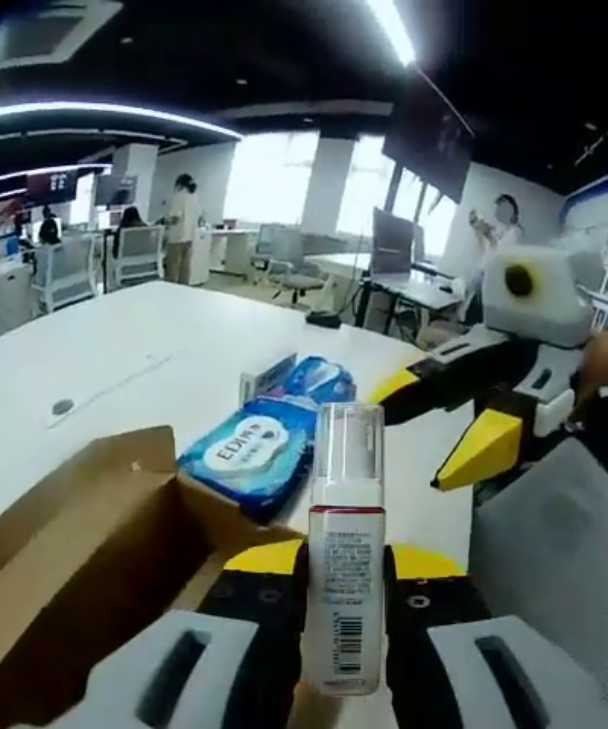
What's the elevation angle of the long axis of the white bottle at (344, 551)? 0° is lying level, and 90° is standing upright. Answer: 37 degrees
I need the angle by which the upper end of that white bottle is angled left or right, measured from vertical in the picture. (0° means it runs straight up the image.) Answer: right by 2 degrees
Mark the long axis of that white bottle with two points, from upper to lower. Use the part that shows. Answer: (348, 402) and (340, 695)
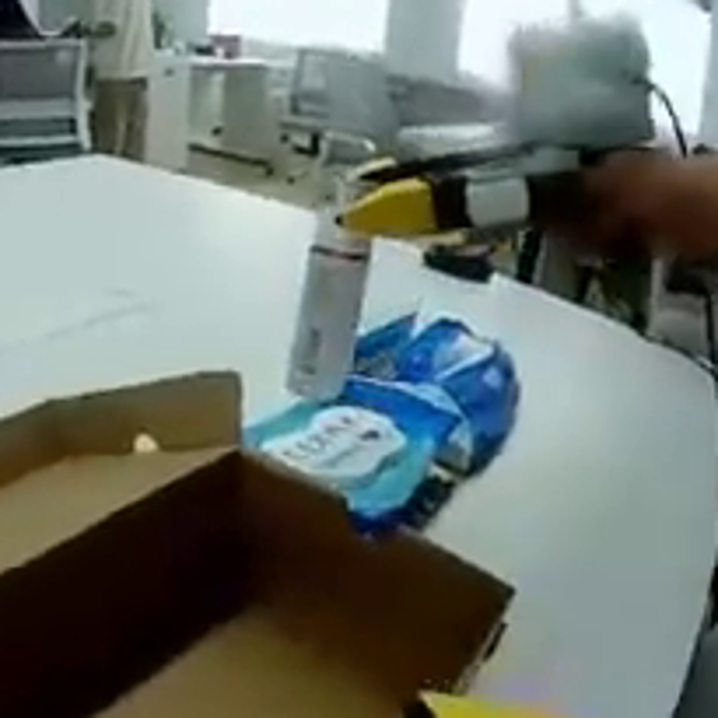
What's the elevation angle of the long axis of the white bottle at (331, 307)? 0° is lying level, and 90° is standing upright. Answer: 83 degrees
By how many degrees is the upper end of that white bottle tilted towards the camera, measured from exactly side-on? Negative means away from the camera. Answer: 13
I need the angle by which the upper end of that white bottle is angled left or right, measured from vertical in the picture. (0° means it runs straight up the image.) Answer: right by 9 degrees
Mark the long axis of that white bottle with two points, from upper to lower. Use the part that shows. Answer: (345, 213) and (314, 401)
